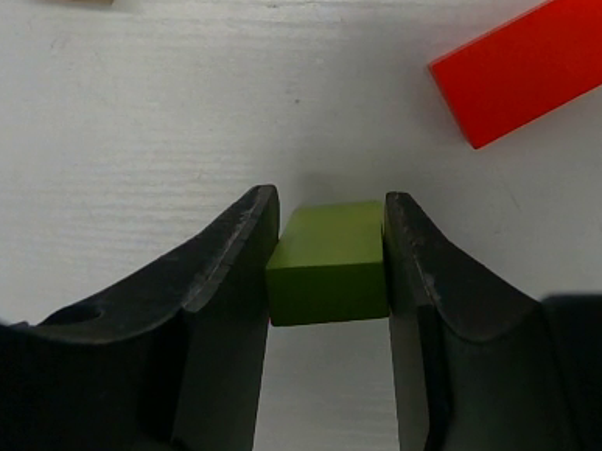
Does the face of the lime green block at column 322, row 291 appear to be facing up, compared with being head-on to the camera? no
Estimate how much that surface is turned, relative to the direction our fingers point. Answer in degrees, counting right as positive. 0
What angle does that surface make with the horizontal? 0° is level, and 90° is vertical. 1°
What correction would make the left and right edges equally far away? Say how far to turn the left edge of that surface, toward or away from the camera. turn it toward the camera by 3°
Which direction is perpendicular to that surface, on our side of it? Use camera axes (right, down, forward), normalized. (-0.08, 0.30, -0.95)
